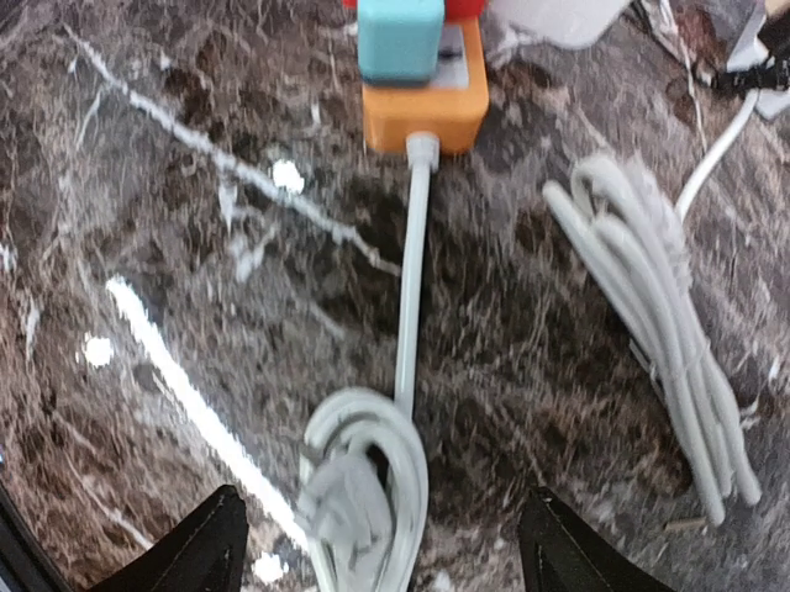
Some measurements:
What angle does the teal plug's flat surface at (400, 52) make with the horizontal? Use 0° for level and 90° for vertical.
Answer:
88 degrees.
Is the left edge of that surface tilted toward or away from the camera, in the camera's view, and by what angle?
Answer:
7 degrees toward.
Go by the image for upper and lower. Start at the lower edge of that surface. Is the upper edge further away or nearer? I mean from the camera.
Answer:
Nearer.
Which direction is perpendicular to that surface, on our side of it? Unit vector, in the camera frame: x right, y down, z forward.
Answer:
[0.06, 1.00, -0.07]
